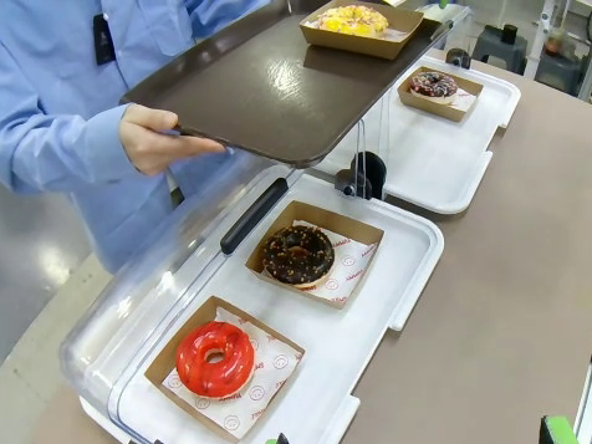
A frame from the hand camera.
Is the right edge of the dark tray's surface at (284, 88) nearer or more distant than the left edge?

Nearer

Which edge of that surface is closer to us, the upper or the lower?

Lower

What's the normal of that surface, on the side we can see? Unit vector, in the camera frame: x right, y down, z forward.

(-0.11, -0.67, -0.73)

